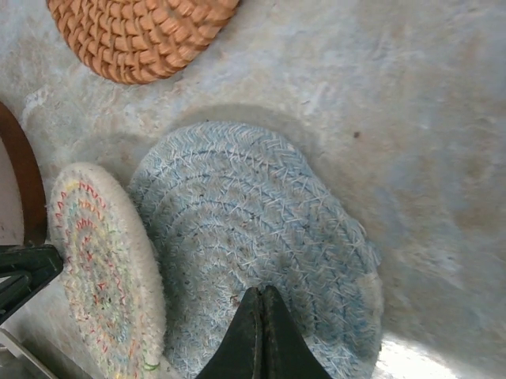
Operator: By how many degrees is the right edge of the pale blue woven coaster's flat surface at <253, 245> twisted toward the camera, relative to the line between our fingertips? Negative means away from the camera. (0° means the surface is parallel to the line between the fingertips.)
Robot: 28
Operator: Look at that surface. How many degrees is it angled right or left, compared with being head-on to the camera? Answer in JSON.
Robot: {"direction": "left", "degrees": 32}
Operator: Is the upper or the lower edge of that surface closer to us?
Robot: The upper edge
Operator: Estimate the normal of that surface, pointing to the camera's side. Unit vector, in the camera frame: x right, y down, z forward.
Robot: (-0.50, 0.17, -0.85)
